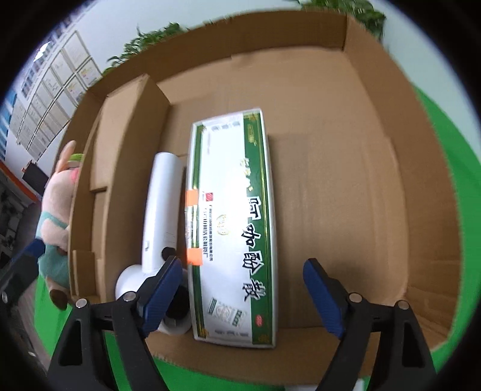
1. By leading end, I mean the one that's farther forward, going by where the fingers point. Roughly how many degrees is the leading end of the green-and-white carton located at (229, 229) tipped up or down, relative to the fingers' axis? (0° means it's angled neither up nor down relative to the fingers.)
up by 62°
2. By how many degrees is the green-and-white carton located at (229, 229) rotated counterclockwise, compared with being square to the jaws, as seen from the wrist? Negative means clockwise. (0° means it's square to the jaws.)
1
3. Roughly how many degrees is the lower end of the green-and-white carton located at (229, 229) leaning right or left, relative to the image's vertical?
right by 1°
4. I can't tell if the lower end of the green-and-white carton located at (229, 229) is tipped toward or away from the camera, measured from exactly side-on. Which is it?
toward the camera
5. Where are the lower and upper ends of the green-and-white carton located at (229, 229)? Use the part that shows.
(232, 350) and (230, 108)
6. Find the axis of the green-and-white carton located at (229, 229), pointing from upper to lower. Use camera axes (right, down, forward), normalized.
(0.02, 0.96, -0.29)
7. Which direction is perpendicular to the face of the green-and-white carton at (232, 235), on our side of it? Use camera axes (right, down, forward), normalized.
(-0.26, -0.28, -0.93)
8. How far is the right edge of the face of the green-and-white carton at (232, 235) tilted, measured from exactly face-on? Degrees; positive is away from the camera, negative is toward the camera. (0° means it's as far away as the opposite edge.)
-17
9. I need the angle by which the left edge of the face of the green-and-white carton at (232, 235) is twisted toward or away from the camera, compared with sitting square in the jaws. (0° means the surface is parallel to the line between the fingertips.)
away from the camera by 15°
